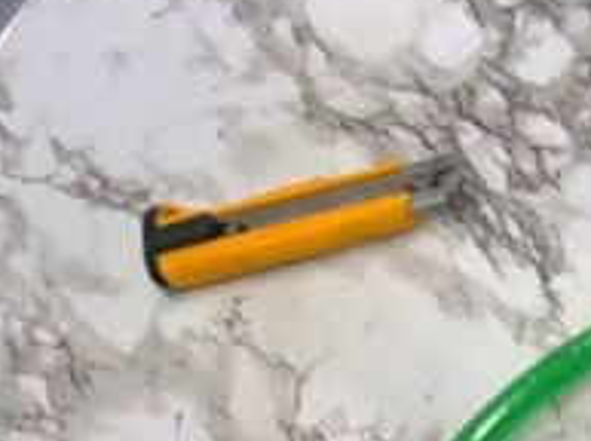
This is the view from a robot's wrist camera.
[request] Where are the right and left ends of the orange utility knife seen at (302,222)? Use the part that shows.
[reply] (466,181) and (145,263)
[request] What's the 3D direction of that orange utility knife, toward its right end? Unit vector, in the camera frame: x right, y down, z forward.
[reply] [0.89, -0.21, -0.39]
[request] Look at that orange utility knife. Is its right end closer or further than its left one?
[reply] Closer.
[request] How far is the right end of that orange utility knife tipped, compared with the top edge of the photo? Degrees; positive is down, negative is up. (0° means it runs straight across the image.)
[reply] -14
